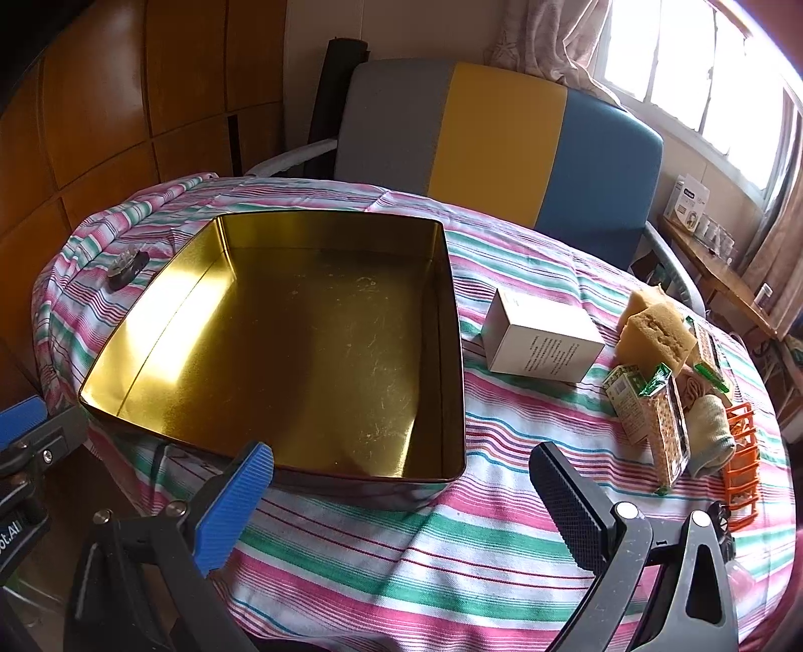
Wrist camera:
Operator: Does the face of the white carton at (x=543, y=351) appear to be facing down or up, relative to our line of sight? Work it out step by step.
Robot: Normal (right, down, forward): [-0.05, 0.59, -0.81]
Result: Down
